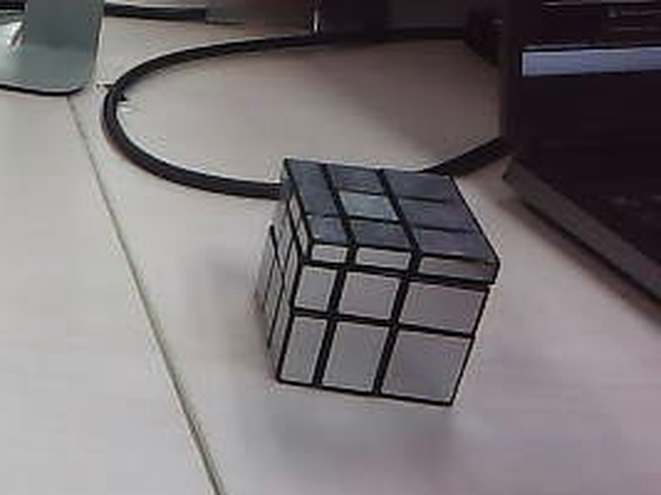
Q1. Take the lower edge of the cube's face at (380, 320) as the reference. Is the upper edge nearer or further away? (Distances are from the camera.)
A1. nearer

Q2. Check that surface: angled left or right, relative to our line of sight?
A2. right

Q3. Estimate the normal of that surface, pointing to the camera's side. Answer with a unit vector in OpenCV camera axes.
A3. (0.12, 0.54, -0.84)

